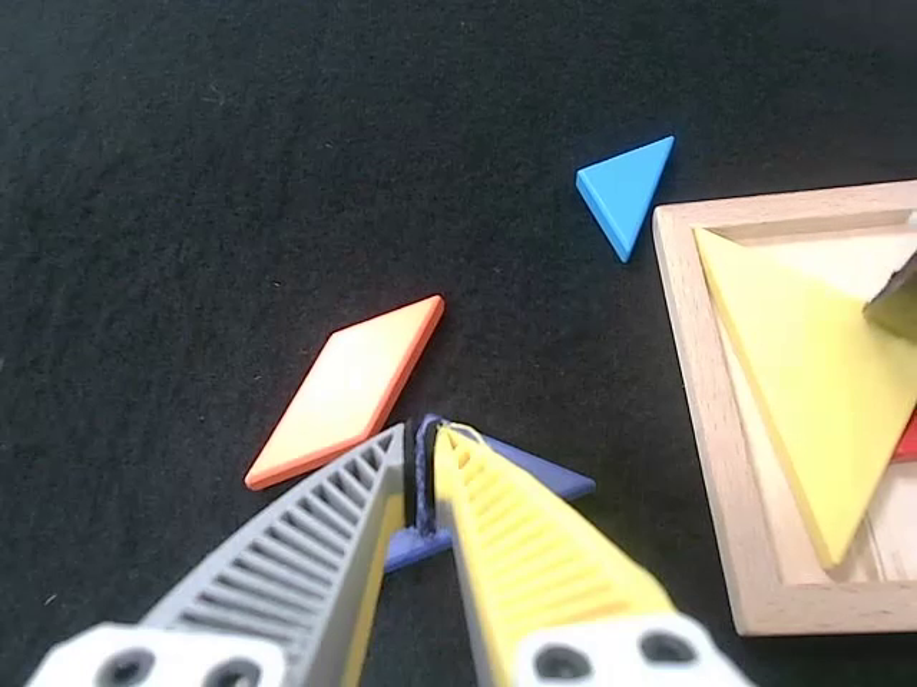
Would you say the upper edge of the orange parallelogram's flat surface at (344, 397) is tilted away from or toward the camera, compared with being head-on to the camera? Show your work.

Normal (right, down, forward): (-0.18, -0.44, -0.88)
Result: away from the camera

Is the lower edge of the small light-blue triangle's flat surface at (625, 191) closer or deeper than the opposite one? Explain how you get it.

Normal (right, down, forward): (-0.08, -0.43, -0.90)
Result: closer

